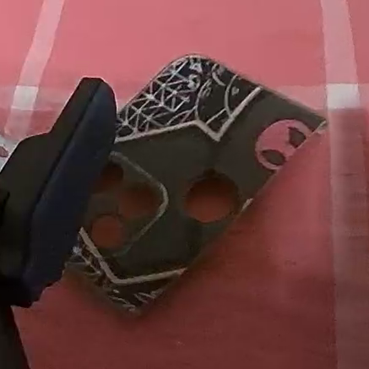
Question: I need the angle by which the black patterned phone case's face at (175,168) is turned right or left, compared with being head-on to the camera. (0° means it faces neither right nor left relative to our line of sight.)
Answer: Left by 13 deg

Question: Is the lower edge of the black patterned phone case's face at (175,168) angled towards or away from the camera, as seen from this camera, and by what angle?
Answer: Towards the camera by 26 deg

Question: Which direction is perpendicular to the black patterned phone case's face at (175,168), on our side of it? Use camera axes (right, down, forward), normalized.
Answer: (-0.20, -0.41, -0.89)

